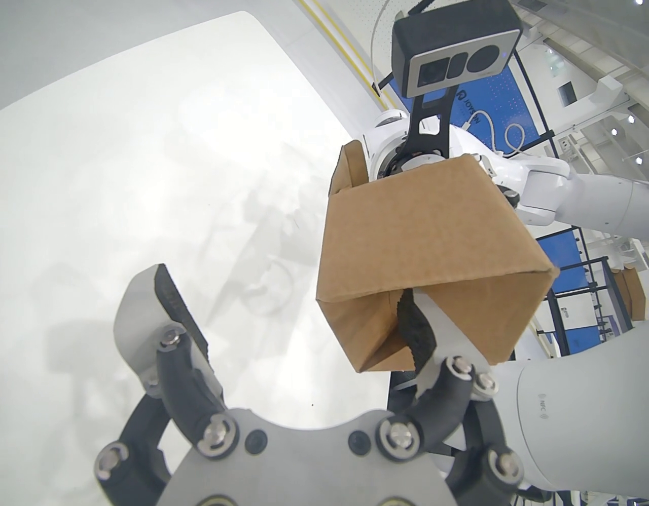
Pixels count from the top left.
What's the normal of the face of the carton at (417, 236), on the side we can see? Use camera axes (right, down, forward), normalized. (-0.31, -0.63, -0.71)
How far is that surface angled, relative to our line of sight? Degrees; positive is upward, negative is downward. 43
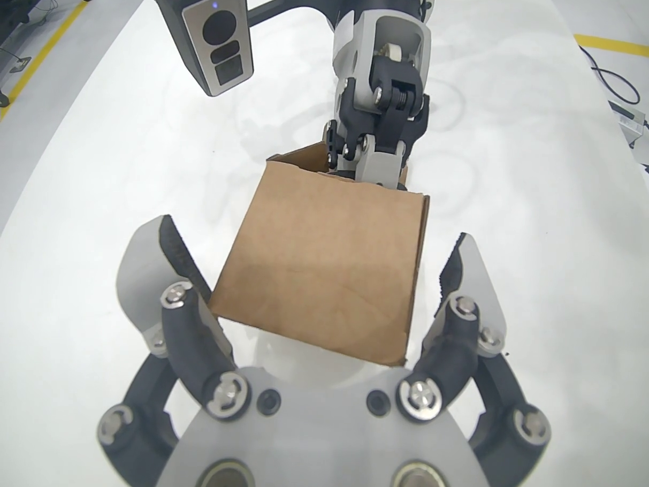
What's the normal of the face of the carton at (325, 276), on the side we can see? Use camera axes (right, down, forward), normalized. (-0.01, -0.32, -0.95)
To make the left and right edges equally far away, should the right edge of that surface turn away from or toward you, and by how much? 0°
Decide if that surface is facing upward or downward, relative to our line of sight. Upward
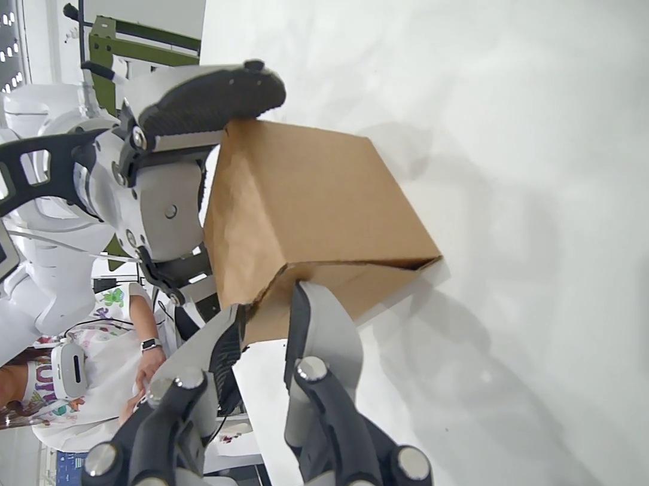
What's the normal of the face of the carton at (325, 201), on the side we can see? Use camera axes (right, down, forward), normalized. (0.43, -0.57, -0.70)
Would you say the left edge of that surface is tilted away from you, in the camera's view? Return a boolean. False
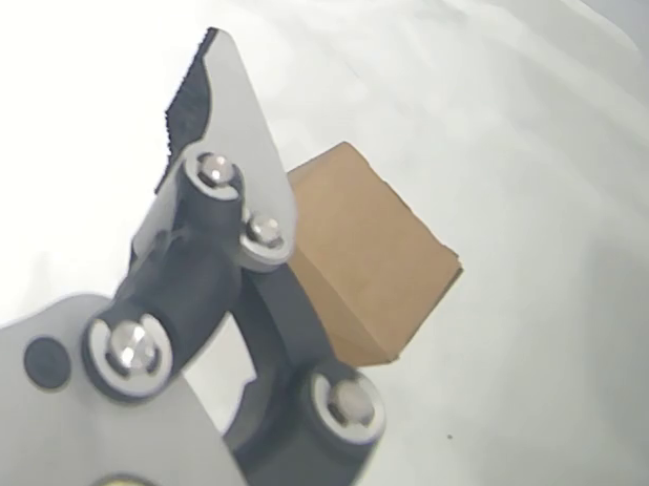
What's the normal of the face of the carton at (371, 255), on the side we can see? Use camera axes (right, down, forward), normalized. (0.61, -0.31, -0.73)
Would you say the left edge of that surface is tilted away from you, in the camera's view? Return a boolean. False
